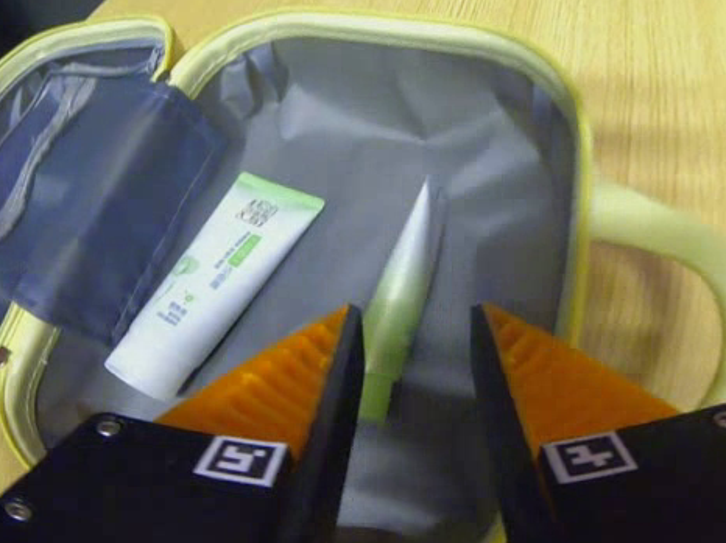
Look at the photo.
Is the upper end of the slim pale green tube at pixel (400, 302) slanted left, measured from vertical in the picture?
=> no
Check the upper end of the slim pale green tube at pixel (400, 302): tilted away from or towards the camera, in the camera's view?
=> away
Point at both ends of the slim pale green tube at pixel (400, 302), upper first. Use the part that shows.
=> (431, 177) and (367, 424)
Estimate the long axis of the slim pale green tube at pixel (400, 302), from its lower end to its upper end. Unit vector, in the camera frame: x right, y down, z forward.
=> x=0.24, y=-0.94, z=0.23
